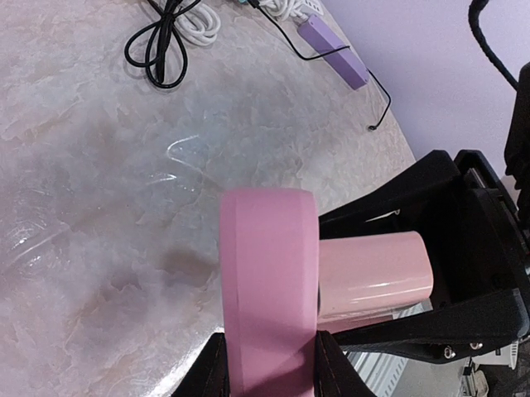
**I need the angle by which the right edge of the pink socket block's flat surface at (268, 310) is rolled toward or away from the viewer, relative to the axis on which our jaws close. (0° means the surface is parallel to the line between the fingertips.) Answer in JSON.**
{"direction": "away", "degrees": 2}

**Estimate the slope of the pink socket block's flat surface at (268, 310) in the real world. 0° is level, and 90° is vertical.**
38°

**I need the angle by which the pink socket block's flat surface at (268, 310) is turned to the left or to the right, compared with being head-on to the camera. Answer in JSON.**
{"direction": "right", "degrees": 3}

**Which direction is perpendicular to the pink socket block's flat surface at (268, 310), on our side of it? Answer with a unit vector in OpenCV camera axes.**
x=0.03, y=-0.03, z=-1.00

